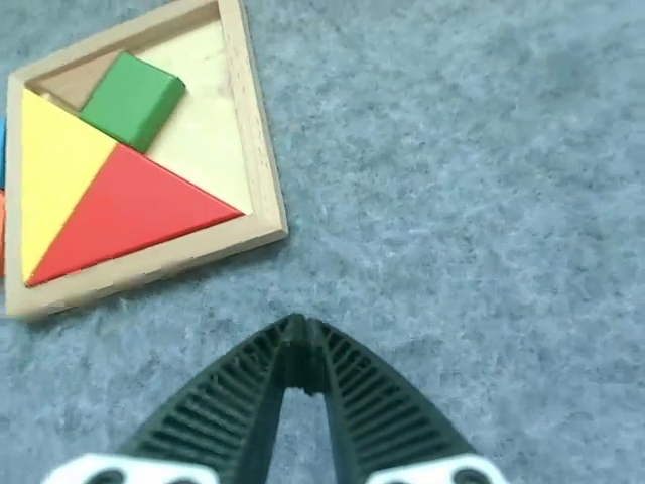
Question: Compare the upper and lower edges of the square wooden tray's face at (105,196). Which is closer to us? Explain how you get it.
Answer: Normal (right, down, forward): x=-0.28, y=-0.28, z=-0.92
Result: The lower edge.

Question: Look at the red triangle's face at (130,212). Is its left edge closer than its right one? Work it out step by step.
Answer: Normal (right, down, forward): x=-0.28, y=-0.27, z=-0.92
Result: No.

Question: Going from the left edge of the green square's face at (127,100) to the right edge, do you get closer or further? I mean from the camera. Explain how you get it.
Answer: Normal (right, down, forward): x=-0.26, y=-0.27, z=-0.93
Result: Closer.

